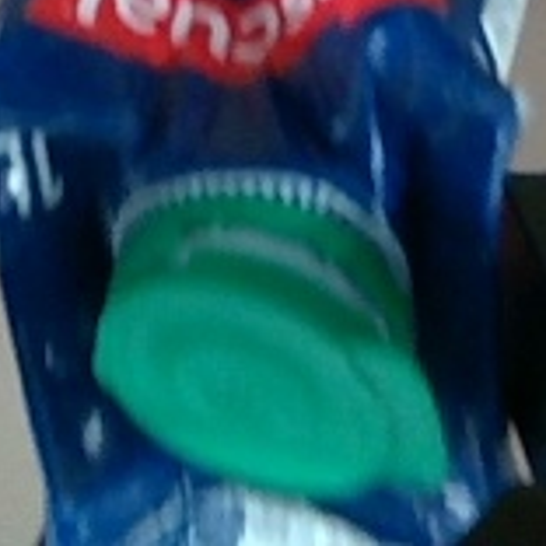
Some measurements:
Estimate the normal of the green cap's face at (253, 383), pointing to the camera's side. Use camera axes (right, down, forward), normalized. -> [-0.11, 0.61, -0.78]
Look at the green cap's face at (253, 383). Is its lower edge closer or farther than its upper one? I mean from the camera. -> farther
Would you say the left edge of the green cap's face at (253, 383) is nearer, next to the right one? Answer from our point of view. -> no
